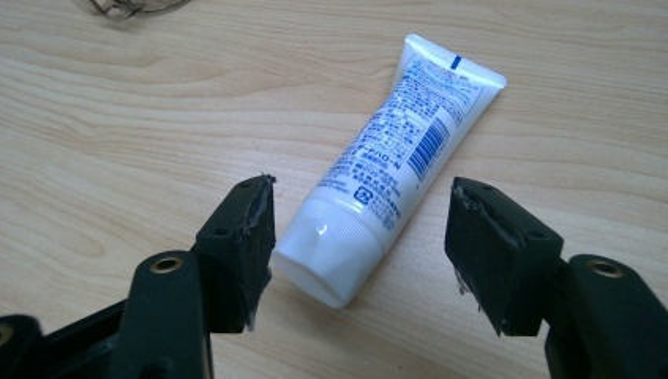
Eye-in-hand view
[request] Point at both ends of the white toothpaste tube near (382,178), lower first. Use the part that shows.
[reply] (304,291) and (466,54)
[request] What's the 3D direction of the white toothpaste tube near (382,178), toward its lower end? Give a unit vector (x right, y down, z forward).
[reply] (-0.54, 0.71, -0.45)
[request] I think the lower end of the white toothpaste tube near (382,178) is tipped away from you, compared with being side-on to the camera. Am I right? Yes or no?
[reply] no
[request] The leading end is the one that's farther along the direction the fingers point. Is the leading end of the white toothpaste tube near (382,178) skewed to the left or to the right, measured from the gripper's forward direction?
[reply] to the right
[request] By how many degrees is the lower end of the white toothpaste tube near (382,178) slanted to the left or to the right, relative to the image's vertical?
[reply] 34 degrees to the left
